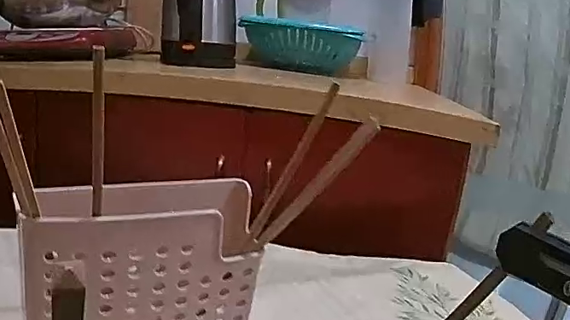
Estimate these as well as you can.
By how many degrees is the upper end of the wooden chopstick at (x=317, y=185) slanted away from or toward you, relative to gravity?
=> 3° toward me
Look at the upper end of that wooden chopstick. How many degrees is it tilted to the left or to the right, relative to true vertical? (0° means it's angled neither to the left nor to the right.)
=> 34° to the right
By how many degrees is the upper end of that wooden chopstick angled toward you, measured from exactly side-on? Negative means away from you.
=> 15
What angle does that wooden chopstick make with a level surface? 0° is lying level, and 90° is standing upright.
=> 56°
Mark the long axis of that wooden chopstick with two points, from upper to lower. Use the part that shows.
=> (x=376, y=121) and (x=256, y=248)
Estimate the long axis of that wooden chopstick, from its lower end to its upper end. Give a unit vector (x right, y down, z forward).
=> (0.66, -0.71, -0.26)
